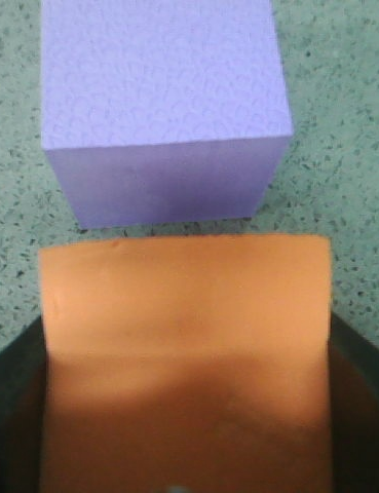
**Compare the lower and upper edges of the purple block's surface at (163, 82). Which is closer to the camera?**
lower

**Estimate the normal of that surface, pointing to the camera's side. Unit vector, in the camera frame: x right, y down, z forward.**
[0.03, -0.30, -0.95]

